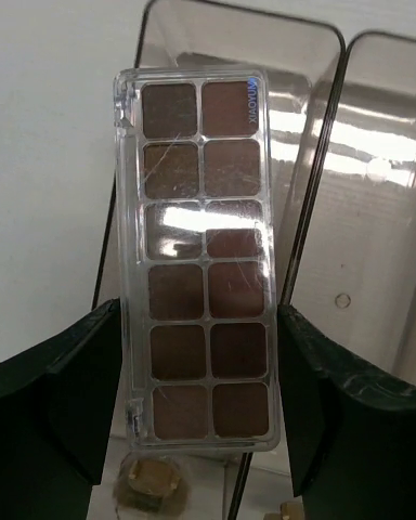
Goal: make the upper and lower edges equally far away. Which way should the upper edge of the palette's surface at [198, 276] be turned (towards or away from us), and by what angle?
Turn it away from us by 3°.
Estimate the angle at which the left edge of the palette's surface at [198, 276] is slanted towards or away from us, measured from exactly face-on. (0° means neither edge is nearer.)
Away from us by 3°.
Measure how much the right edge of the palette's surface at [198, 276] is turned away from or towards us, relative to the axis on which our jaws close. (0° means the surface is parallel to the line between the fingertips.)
0°.
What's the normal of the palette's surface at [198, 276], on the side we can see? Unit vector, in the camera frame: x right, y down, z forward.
x=-0.03, y=0.02, z=-1.00
